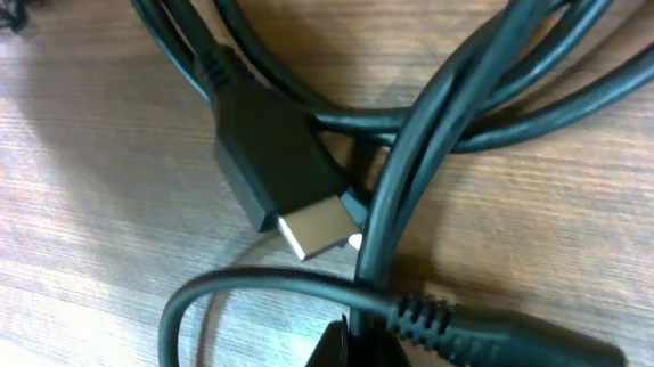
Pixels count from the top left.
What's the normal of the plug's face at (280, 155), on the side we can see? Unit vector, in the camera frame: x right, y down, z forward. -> (0.21, -0.35, -0.91)
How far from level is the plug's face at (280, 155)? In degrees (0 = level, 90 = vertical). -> 46 degrees
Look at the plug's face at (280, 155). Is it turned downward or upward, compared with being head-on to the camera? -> Up
